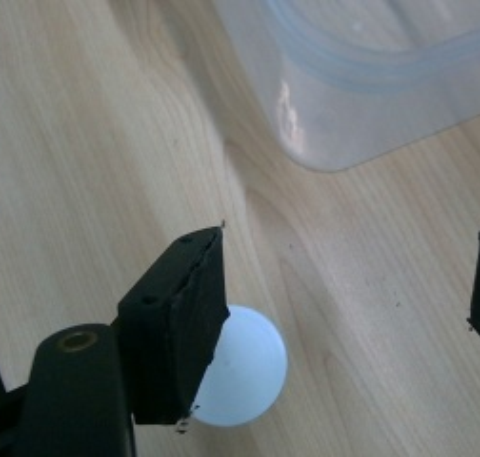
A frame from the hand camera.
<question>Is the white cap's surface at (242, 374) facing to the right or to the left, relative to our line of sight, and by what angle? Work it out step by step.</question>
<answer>Normal (right, down, forward): (-0.06, -0.15, -0.99)
Result: 3 degrees to the left.</answer>
